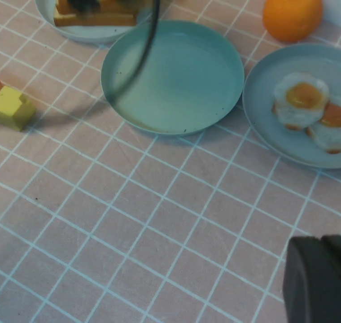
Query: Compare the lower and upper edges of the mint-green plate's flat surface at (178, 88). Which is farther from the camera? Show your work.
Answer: Normal (right, down, forward): (0.00, -0.47, -0.88)
Result: The upper edge
